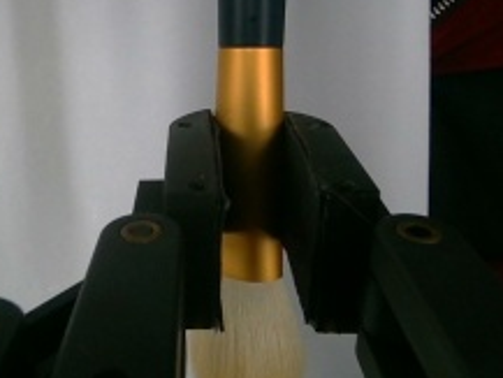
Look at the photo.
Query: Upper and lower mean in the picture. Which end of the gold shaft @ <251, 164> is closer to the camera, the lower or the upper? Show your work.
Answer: Ends: upper <249, 48>; lower <253, 281>
Axis, lower to upper (right, down, forward): (-0.01, -0.96, -0.29)
Result: upper
